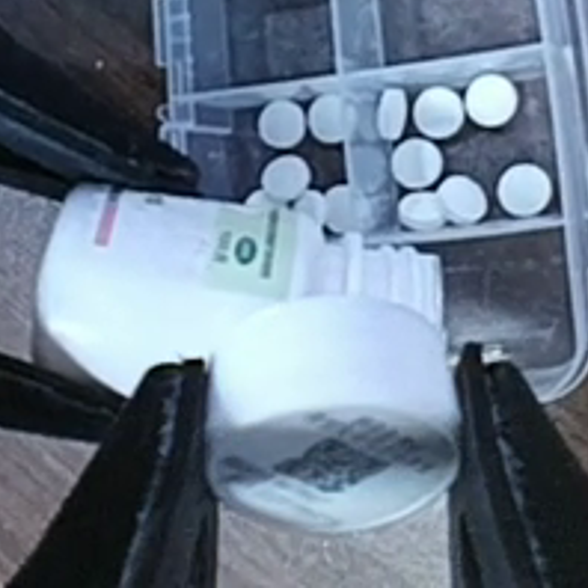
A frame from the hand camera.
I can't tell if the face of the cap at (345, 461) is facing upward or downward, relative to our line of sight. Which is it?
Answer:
Down
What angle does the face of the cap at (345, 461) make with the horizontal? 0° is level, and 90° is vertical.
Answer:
47 degrees
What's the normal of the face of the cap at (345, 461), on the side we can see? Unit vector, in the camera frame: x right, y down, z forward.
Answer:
(0.04, 0.74, -0.67)
